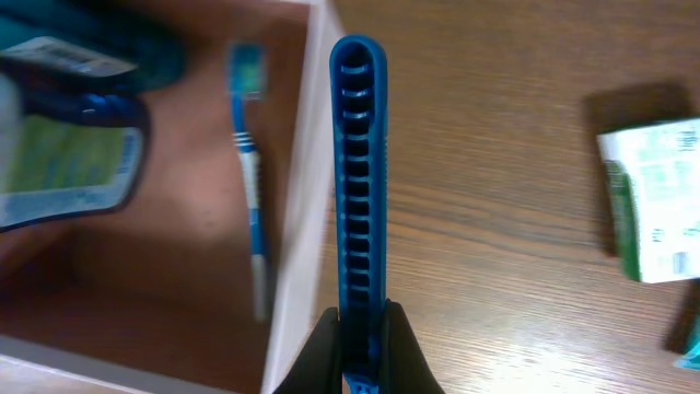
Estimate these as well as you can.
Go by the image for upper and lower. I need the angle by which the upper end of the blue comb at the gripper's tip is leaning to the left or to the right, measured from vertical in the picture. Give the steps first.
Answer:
Ends: upper x=360, y=35; lower x=362, y=393
Result: 0 degrees
